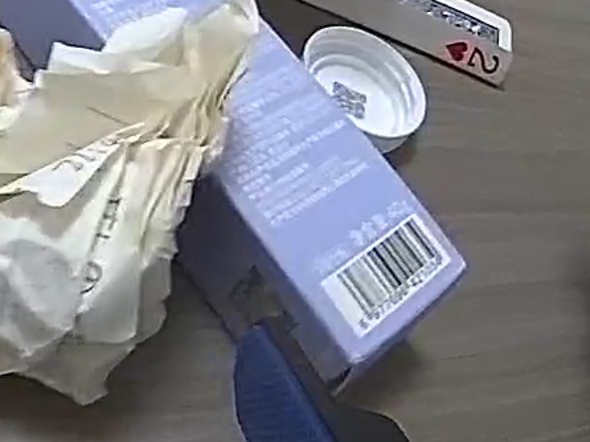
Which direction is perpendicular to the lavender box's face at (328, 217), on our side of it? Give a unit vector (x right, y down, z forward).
x=0.43, y=-0.49, z=-0.76
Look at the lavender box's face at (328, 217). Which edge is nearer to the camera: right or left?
left
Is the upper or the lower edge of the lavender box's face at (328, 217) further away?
upper
